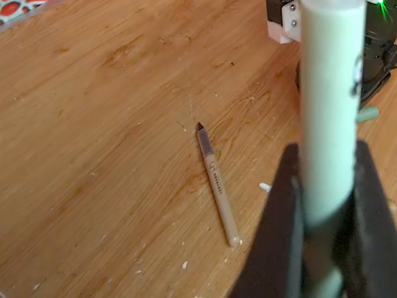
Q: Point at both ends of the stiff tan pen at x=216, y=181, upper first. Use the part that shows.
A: x=198, y=123 and x=236, y=247
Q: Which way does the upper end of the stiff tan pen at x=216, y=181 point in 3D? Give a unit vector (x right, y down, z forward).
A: (-0.30, -0.78, 0.55)
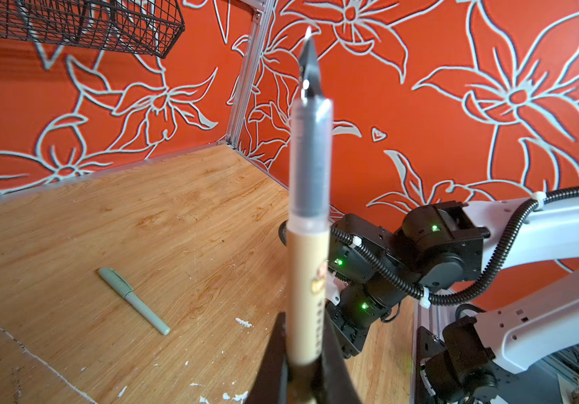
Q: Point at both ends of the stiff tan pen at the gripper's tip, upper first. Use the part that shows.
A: x=313, y=27 and x=304, y=403
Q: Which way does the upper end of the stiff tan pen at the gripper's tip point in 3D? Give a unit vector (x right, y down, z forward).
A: (0.01, -0.97, -0.23)
